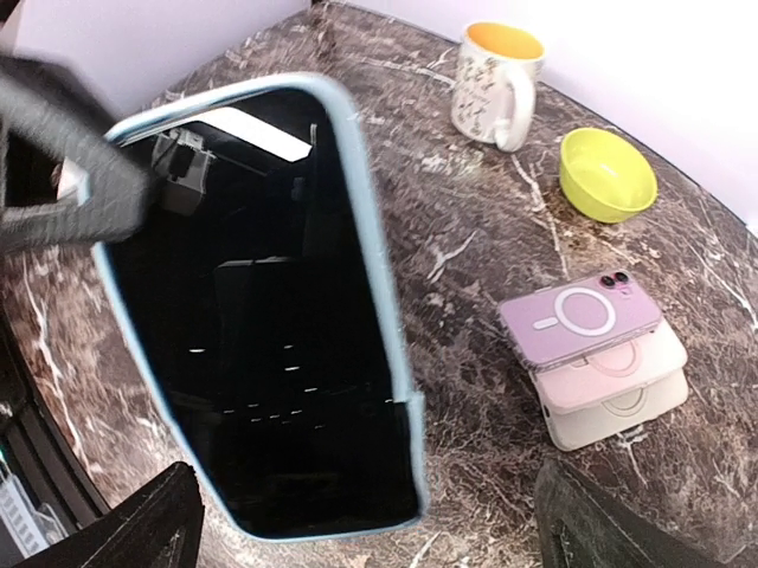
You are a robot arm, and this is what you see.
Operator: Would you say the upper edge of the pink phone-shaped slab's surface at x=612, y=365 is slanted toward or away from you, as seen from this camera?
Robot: away
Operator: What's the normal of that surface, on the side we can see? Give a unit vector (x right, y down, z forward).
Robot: x=-0.05, y=-0.63, z=-0.78
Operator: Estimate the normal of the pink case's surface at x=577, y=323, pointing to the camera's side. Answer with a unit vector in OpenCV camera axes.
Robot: x=-0.10, y=-0.70, z=-0.70
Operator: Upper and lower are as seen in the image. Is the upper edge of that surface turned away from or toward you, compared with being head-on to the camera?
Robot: away
